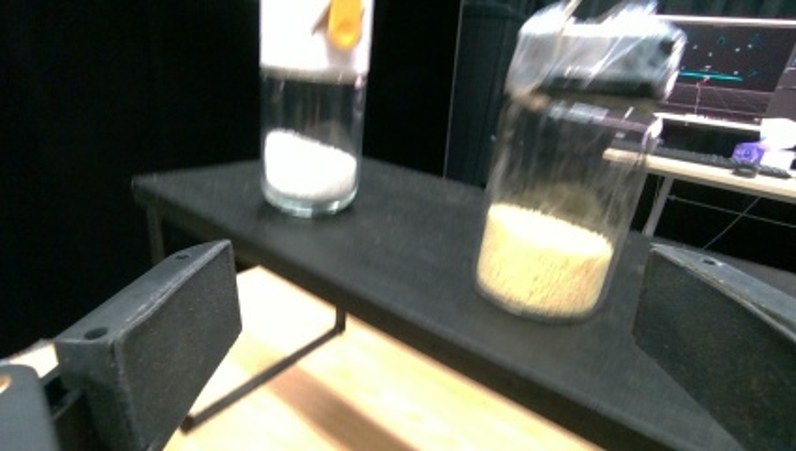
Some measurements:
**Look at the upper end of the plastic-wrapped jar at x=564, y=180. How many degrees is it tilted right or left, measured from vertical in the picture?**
14 degrees right

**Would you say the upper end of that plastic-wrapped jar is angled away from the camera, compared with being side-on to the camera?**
no

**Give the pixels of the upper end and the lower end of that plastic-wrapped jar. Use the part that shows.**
x=601, y=26 and x=530, y=317

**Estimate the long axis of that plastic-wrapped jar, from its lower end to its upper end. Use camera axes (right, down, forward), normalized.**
[0.10, -0.93, -0.36]

